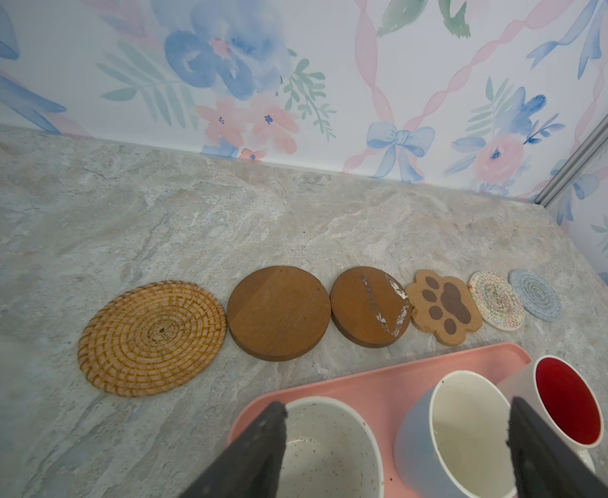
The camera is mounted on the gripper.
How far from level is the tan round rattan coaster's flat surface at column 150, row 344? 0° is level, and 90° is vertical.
1 degree.
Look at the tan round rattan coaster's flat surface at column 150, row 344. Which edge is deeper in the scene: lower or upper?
Upper.
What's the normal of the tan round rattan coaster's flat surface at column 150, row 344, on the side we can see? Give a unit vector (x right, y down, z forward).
(0.13, -0.63, -0.76)
